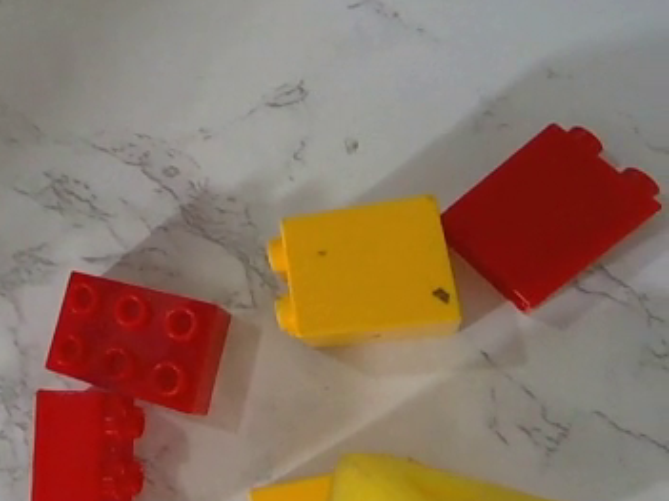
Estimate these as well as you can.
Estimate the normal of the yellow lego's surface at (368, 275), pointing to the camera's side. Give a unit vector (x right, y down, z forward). (-0.10, -0.21, -0.97)
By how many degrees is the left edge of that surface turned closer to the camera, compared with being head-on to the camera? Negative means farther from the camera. -3
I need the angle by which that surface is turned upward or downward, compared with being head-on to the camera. upward by 10°
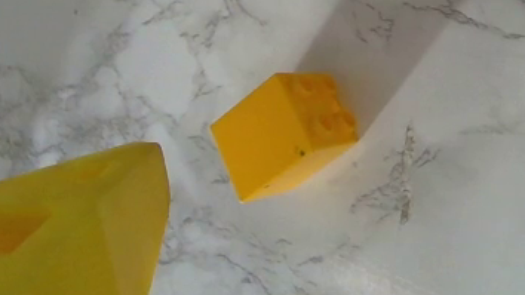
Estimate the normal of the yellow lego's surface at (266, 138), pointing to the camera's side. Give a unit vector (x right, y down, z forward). (-0.62, 0.09, -0.78)
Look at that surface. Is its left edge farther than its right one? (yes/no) yes
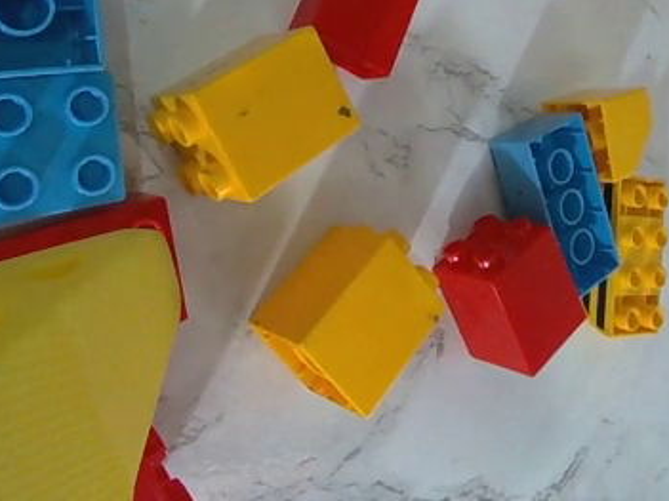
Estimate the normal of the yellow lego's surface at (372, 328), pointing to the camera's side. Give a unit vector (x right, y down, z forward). (0.50, 0.12, -0.86)
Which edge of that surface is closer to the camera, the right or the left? the left edge
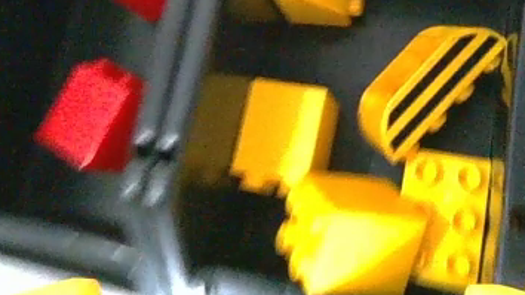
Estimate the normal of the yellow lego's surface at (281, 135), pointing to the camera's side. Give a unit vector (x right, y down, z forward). (-0.30, -0.16, -0.94)
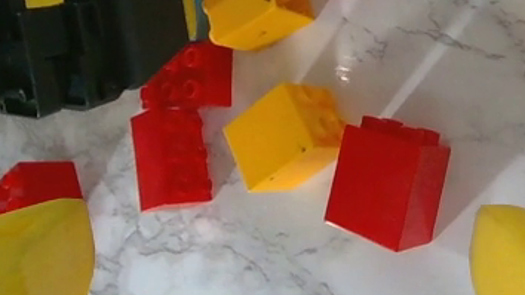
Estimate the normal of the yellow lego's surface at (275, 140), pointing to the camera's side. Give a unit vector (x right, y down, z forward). (-0.61, -0.02, -0.79)
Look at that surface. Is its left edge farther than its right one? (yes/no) yes
